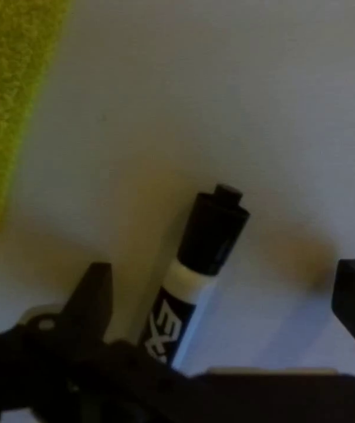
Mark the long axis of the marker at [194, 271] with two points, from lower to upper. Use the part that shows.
[155, 359] and [232, 187]
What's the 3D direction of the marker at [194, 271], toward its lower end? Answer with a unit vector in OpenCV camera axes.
(-0.36, 0.90, 0.26)
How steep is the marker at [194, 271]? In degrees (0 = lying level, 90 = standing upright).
1 degree
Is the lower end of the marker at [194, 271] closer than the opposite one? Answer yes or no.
No
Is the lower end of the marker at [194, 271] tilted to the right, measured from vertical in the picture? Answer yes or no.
No
